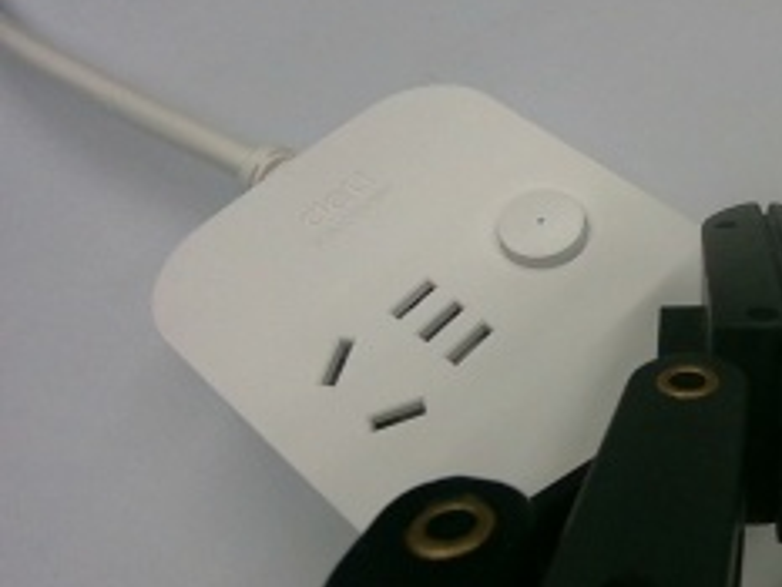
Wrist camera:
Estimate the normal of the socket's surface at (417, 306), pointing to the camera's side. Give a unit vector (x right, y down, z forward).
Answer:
(-0.33, -0.54, -0.78)
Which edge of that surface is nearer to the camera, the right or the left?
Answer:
The right edge
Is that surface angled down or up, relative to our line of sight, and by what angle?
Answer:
Up by 33 deg
